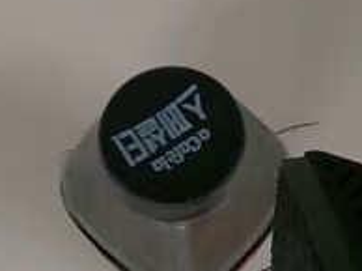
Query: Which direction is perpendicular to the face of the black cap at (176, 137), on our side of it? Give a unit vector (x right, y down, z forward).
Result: x=-0.02, y=-0.28, z=-0.96
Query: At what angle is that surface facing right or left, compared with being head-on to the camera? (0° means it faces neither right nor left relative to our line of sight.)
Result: left by 1°
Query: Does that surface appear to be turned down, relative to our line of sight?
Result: nope
